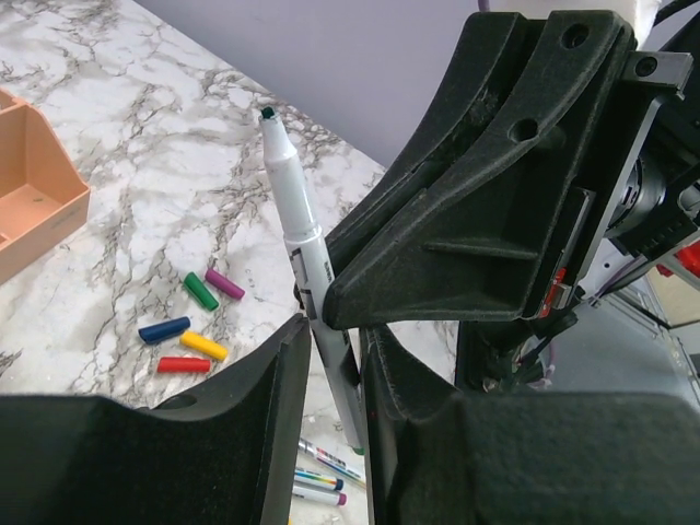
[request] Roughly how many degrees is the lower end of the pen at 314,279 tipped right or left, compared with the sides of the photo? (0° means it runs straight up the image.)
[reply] right by 15°
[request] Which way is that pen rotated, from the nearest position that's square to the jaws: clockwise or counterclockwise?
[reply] counterclockwise
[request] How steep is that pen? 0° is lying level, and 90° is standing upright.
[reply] 50°
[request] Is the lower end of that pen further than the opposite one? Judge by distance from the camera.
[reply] yep
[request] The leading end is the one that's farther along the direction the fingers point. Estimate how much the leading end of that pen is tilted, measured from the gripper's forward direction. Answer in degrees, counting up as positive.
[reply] 75
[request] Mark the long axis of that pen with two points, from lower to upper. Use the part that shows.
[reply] 361,452 and 267,107
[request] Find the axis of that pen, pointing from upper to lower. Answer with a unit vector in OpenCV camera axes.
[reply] x=0.17, y=0.81, z=0.56
